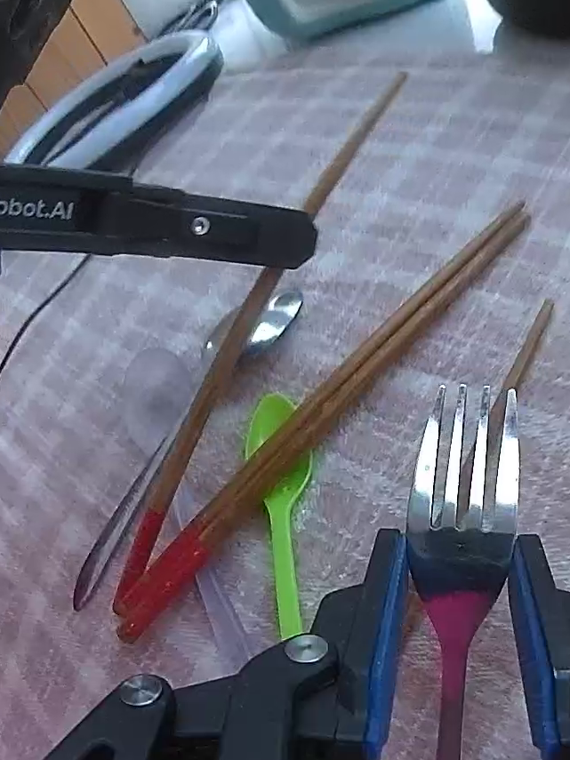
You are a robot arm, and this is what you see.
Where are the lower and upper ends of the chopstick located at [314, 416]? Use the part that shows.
[116, 634] and [527, 208]
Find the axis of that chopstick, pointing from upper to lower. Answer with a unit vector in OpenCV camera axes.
(-0.71, 0.70, -0.13)
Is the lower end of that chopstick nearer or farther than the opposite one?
Nearer
